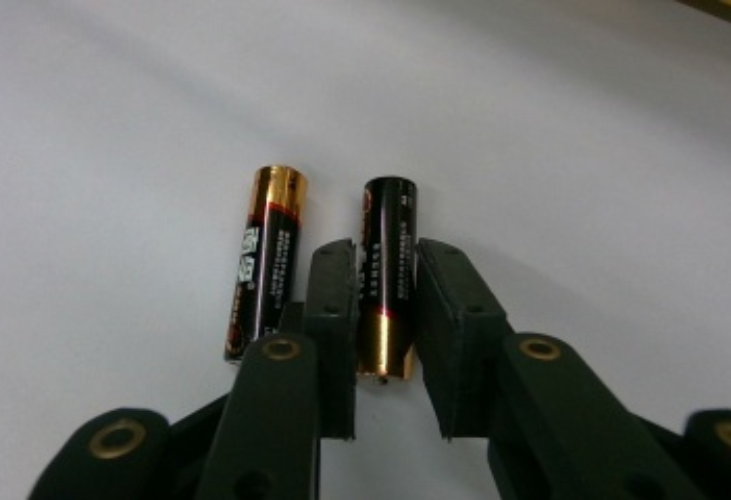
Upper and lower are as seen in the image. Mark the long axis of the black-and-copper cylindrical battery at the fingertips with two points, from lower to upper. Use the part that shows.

382,380 and 391,177

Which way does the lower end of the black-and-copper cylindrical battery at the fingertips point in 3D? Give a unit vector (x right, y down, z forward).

(-0.06, 0.92, -0.39)

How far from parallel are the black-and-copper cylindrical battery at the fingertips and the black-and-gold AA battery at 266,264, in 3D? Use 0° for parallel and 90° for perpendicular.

6°

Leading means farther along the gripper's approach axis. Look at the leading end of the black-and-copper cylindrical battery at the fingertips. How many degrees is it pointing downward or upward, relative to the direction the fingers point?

up by 50°

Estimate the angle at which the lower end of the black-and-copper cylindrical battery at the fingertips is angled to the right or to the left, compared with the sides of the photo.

left by 3°

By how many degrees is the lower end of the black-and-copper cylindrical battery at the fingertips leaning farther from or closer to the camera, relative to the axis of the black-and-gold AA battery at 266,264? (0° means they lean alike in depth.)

closer by 4°

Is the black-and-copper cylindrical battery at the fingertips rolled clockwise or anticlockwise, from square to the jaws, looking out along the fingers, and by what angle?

clockwise by 6°

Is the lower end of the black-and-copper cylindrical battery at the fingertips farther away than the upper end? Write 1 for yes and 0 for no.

0

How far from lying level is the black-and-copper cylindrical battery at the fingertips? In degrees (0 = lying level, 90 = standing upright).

3°

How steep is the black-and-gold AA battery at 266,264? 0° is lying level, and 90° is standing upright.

1°

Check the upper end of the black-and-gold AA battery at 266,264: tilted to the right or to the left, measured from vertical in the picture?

right

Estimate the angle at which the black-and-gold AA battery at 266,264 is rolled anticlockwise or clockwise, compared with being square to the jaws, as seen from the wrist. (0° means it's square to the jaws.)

clockwise by 10°

